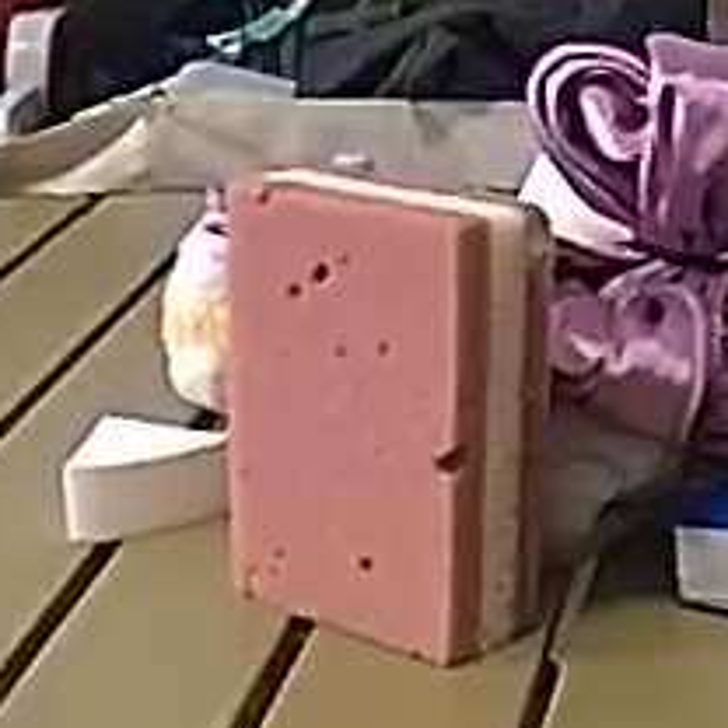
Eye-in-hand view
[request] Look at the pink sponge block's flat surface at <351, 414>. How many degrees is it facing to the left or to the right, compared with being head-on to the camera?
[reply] Left by 44°
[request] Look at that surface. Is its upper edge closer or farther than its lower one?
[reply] Closer
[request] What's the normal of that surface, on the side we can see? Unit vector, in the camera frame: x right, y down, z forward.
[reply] (-0.68, 0.18, -0.72)
